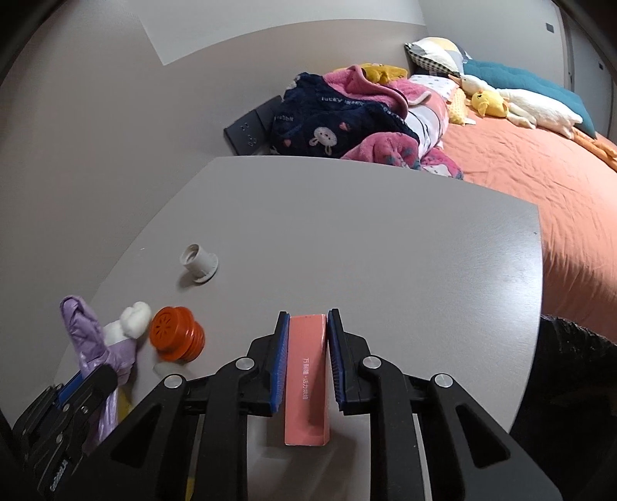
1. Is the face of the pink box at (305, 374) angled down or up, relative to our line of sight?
Up
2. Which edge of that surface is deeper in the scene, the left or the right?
The left edge
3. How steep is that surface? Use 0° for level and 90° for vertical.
7°
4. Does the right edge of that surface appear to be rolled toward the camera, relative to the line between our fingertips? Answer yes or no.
Yes
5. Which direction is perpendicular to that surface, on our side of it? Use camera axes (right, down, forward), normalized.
[-0.18, -0.61, -0.77]
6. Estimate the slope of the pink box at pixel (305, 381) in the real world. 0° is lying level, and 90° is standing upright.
1°
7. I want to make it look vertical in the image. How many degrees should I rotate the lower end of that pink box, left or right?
0°
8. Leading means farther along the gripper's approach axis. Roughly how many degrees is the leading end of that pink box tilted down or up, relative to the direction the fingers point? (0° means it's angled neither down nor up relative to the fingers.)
39° up
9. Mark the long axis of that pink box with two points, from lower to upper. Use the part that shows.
(306, 446) and (305, 314)
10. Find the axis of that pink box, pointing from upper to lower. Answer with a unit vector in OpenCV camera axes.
[0.01, 0.78, -0.62]
